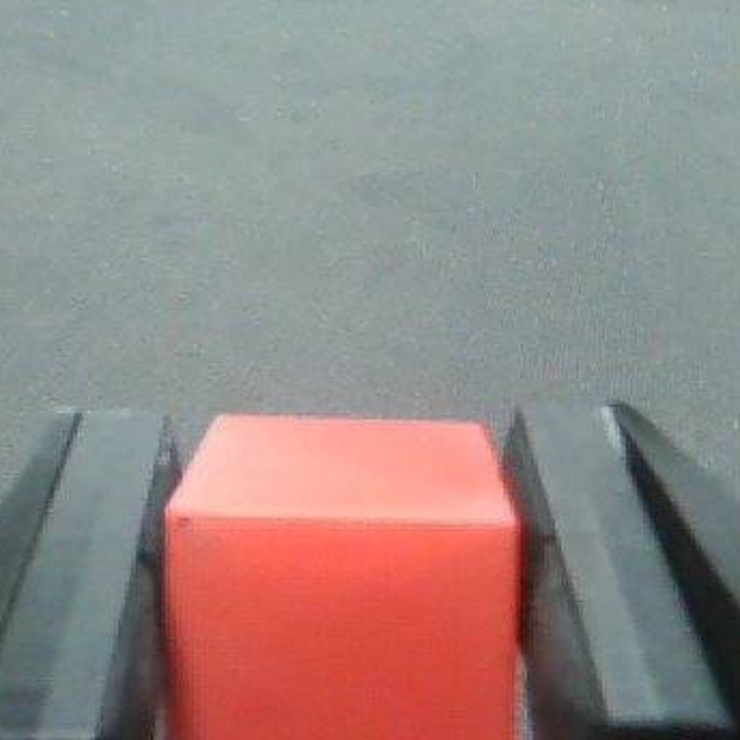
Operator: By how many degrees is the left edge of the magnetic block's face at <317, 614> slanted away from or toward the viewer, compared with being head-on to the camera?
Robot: Away from the viewer by 4°
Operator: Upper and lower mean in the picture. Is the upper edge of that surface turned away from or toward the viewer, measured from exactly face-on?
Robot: Toward the viewer
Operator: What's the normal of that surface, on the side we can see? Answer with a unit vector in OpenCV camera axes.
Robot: [-0.01, 0.27, -0.96]
